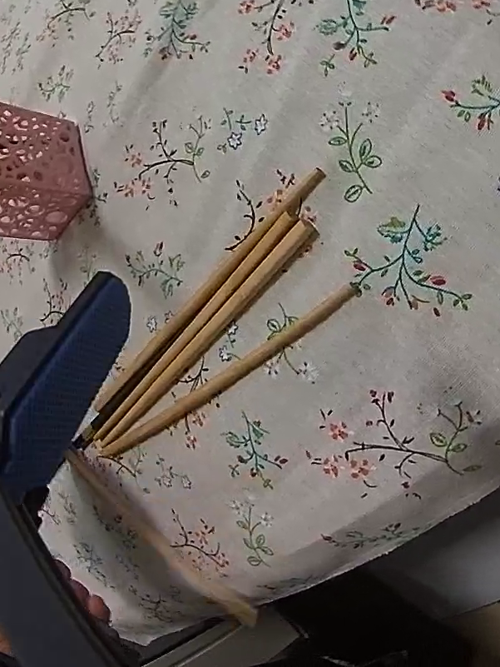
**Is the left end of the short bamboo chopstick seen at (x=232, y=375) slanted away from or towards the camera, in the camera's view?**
away

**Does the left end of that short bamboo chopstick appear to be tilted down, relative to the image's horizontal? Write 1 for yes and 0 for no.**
1

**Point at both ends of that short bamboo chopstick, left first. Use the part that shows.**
(x=107, y=454) and (x=355, y=287)

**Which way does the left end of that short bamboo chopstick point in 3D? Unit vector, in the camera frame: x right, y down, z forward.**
(-0.63, 0.48, 0.61)

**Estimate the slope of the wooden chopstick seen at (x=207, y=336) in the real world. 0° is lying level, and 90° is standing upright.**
2°

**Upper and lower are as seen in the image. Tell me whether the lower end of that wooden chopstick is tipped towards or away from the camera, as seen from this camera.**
away

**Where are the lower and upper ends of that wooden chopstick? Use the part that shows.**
(x=104, y=445) and (x=309, y=224)

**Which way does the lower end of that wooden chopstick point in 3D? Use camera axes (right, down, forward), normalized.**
(-0.58, 0.61, 0.54)

